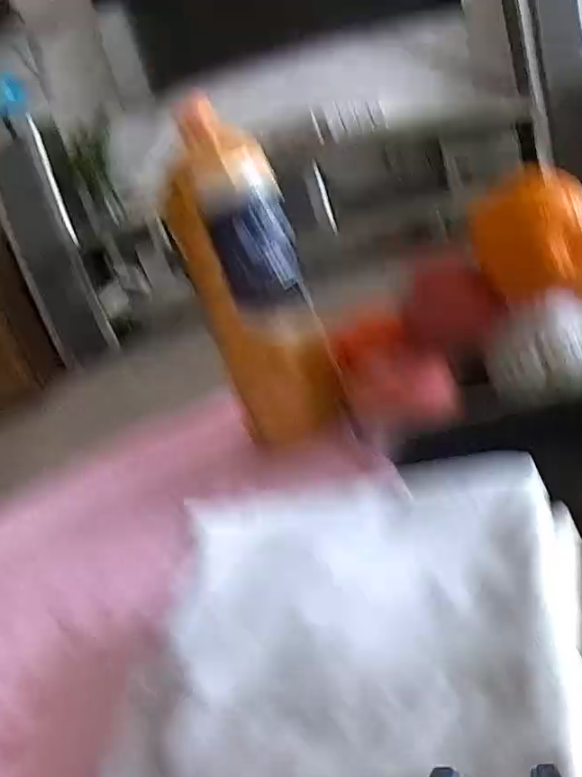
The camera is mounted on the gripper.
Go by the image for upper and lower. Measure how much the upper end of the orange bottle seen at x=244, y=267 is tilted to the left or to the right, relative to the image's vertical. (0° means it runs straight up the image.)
18° to the left

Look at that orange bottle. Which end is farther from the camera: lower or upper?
the lower end

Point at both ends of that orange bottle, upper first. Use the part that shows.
x=195, y=97 and x=302, y=439

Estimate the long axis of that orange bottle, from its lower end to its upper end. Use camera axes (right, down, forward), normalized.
x=-0.31, y=-0.87, z=-0.39

